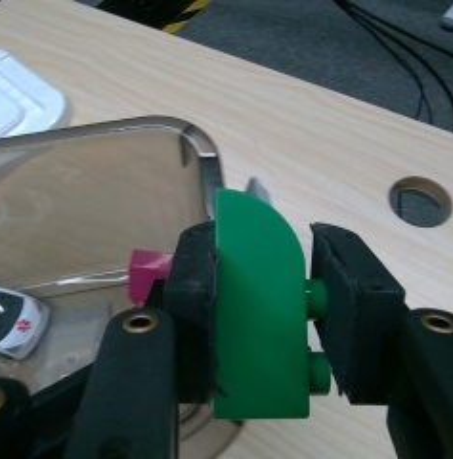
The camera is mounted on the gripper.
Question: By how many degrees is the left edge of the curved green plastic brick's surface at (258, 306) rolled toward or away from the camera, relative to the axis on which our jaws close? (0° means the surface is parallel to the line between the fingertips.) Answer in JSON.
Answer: {"direction": "toward", "degrees": 1}

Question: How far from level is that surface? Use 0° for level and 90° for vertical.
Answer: 14°

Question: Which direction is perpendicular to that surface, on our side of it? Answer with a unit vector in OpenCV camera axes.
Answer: [0.01, -0.30, -0.95]

